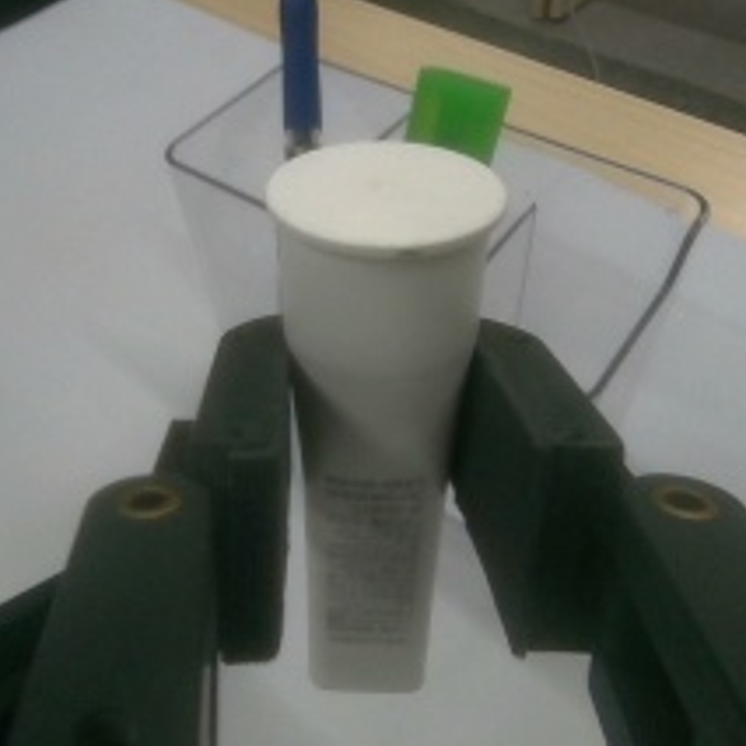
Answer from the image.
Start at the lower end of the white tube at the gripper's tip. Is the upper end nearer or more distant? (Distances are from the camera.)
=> nearer
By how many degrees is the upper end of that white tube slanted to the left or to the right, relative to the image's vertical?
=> right by 2°
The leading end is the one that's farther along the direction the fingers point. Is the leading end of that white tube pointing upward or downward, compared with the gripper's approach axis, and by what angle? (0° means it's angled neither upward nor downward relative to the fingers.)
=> down by 72°
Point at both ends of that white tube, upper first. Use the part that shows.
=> (x=384, y=141) and (x=367, y=690)
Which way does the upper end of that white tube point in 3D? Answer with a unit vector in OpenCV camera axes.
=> x=0.02, y=-0.77, z=-0.64
